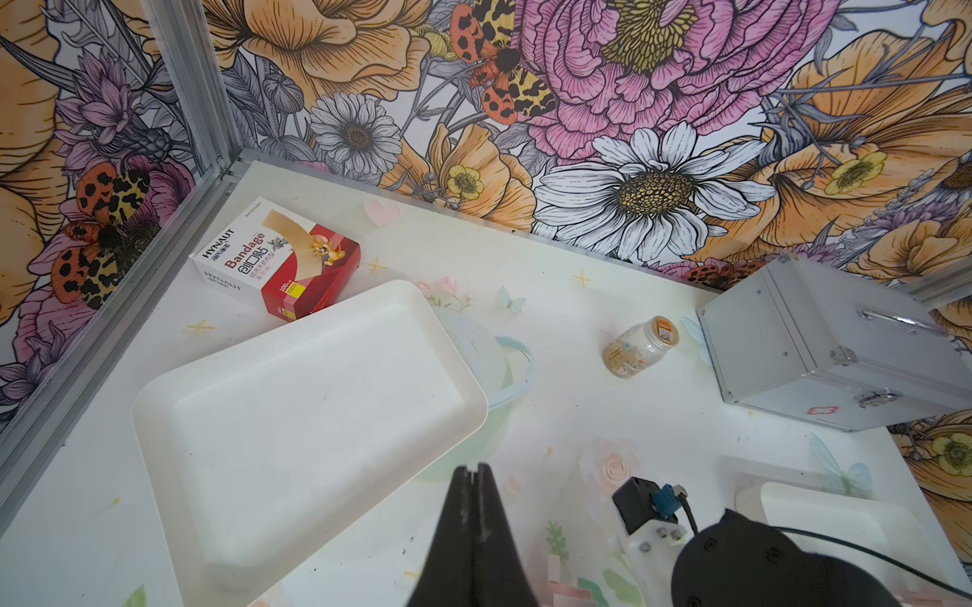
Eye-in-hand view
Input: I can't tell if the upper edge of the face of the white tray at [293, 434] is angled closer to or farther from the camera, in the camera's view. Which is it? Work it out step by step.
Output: Normal (right, down, forward): [0.31, -0.52, -0.80]
Result: farther from the camera
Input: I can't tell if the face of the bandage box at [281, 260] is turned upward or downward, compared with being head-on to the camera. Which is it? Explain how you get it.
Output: Normal (right, down, forward): [0.30, -0.50, -0.81]
Result: upward
